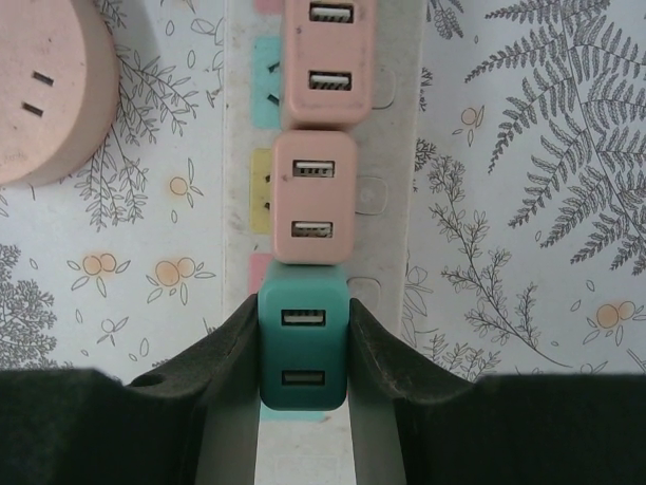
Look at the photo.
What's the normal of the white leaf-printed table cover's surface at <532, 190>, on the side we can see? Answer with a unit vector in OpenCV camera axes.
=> [0.05, 0.16, -0.99]
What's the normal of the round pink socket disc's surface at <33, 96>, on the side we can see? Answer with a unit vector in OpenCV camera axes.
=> [0.05, 0.15, -0.99]
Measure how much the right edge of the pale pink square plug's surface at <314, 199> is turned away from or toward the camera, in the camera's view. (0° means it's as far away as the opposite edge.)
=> 2 degrees toward
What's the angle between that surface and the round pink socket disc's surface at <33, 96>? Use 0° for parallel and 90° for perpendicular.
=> 4 degrees
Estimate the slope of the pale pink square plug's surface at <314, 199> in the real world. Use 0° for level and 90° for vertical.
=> 4 degrees
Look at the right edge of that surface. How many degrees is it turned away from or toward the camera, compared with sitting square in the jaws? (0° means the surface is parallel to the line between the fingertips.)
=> 2 degrees toward
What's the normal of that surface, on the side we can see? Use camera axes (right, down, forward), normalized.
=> [-0.02, 0.15, -0.99]
